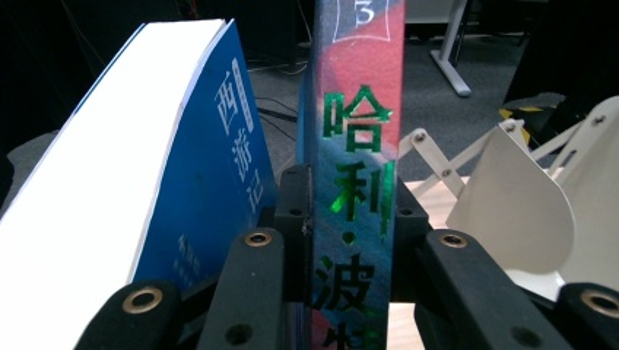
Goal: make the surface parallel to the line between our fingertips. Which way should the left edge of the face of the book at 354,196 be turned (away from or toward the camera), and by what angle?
turn it toward the camera by 3 degrees

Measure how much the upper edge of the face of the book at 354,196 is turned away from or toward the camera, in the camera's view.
toward the camera by 11 degrees

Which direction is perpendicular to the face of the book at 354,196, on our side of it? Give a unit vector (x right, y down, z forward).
[-0.05, 0.12, -0.99]

